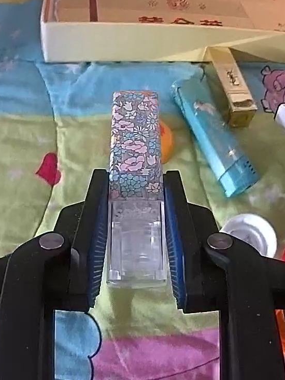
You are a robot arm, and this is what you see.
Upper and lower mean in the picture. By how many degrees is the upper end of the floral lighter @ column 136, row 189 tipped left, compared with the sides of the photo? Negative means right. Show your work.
Ends: upper column 136, row 90; lower column 136, row 287
Result: 0
